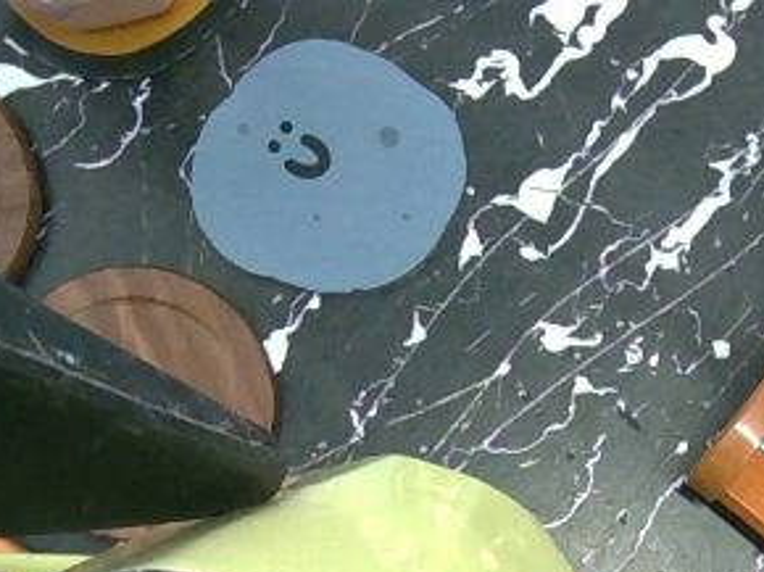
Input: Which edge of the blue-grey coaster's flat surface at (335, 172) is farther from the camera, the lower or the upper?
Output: The upper edge.
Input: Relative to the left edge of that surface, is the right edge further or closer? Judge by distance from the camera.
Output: Closer.
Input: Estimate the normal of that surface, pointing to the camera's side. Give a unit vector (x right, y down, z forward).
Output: (-0.14, -0.29, -0.95)
